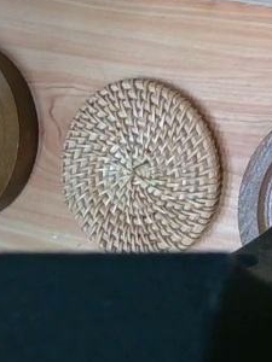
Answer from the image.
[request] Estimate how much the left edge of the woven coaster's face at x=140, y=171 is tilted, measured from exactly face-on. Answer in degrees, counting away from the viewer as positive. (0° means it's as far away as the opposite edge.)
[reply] 41
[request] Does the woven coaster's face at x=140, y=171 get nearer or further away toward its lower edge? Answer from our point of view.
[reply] Further away.
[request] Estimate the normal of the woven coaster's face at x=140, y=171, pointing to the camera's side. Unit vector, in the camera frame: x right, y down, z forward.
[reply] (-0.66, 0.13, -0.74)
